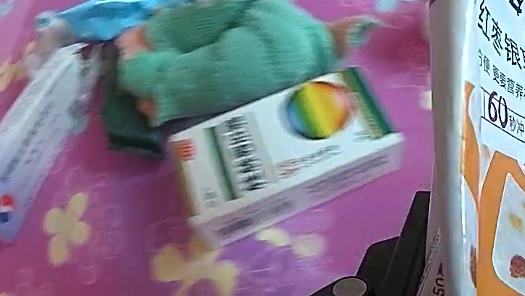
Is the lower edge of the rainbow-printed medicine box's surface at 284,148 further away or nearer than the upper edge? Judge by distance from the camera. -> nearer
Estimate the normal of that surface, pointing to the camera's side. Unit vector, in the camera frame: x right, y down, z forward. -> (-0.21, -0.51, -0.83)
